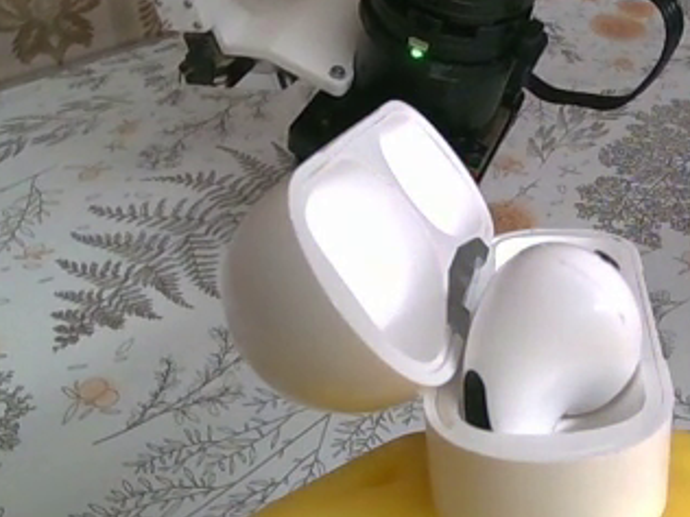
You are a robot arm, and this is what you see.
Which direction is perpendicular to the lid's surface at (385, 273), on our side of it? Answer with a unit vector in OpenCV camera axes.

x=0.74, y=-0.46, z=-0.49

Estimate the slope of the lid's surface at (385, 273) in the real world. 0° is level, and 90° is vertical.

50°

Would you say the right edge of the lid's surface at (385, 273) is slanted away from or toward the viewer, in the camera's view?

away

